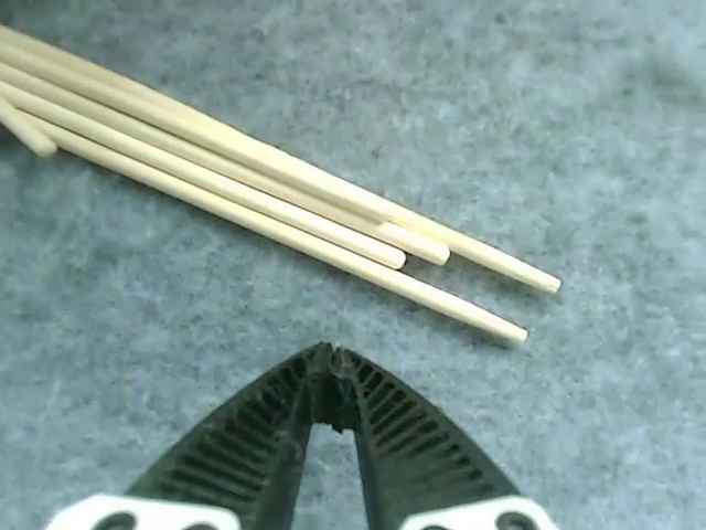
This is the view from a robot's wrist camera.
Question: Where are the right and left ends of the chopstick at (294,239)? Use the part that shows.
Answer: (525,339) and (22,121)

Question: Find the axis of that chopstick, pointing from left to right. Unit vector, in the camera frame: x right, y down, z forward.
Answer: [0.91, 0.40, -0.07]

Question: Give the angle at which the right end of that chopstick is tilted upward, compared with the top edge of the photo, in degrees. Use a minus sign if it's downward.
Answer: -24

